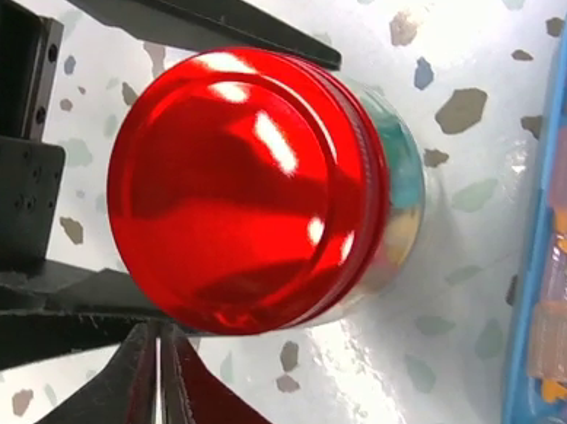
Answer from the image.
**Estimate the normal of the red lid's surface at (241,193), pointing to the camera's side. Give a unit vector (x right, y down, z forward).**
(-0.34, -0.03, -0.94)

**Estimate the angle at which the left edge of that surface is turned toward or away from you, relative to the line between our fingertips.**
Away by 32 degrees.

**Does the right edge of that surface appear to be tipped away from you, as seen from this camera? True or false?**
False.

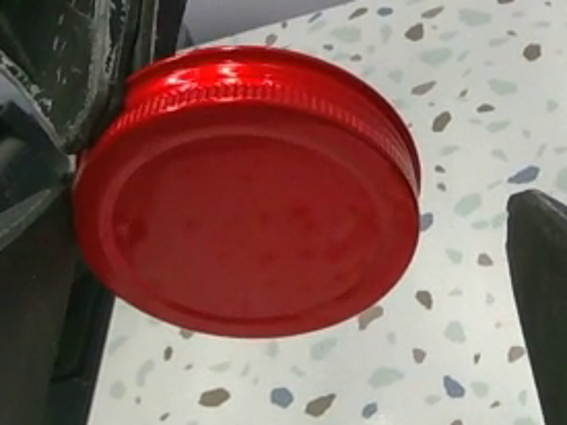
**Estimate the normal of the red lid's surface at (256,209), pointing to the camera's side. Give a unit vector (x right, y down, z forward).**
(-0.02, 0.71, -0.70)

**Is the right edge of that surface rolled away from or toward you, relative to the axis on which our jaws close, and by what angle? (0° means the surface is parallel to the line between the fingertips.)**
0 degrees.

